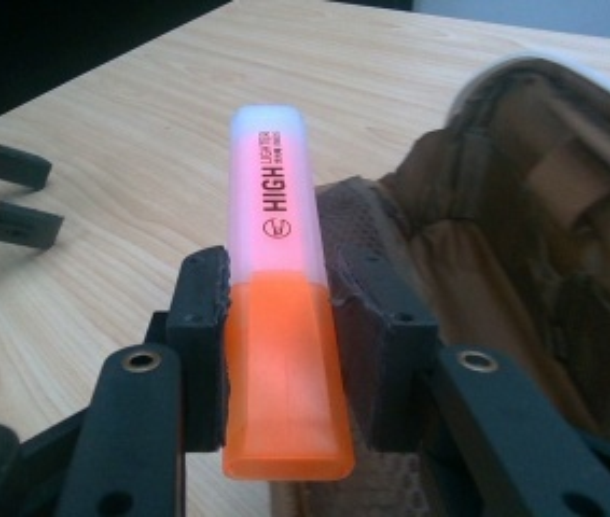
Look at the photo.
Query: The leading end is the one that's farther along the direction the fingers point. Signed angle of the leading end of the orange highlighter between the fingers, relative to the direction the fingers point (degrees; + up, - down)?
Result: 34
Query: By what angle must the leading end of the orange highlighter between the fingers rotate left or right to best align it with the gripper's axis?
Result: Turn it 1 deg left.
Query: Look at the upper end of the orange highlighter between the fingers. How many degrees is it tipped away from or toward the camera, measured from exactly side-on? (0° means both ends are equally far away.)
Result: 41 deg away.
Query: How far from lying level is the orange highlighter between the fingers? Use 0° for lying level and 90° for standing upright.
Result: 7 deg.
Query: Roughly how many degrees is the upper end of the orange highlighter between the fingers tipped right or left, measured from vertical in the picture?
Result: 2 deg left.
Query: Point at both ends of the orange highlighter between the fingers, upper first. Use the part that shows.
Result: x=269, y=105 and x=285, y=480
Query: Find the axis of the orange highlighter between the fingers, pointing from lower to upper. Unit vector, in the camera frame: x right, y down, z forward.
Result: x=-0.07, y=-0.79, z=0.61
